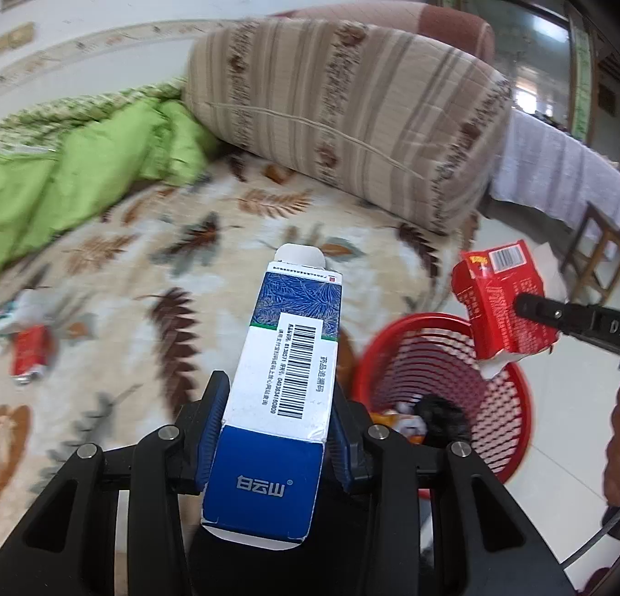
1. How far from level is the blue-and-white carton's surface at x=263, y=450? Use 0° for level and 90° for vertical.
12°.
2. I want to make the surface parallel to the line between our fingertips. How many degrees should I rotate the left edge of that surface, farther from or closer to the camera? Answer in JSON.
{"turn": "none", "degrees": 0}
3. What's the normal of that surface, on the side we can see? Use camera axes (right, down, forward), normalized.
x=0.12, y=-0.57, z=-0.81
